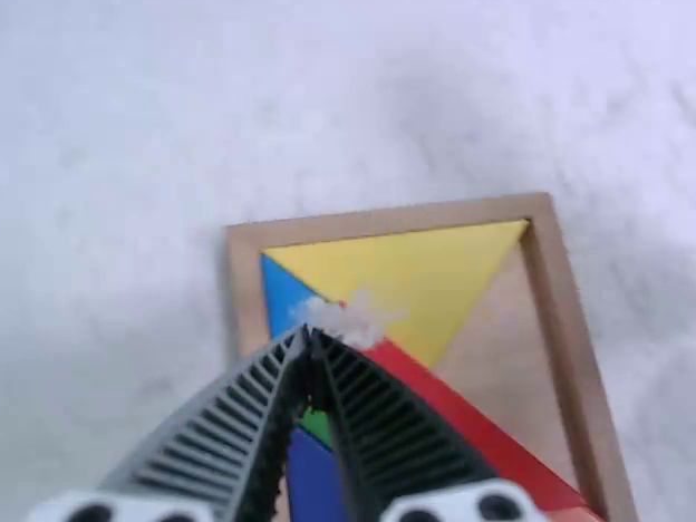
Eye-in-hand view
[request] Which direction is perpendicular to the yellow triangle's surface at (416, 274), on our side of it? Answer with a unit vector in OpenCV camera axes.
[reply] (0.10, -0.22, -0.97)
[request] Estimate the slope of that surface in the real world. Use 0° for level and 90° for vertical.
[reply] 1°
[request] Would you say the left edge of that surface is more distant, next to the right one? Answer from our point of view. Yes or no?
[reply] no
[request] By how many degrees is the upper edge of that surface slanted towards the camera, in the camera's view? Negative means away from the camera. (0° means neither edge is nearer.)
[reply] -11
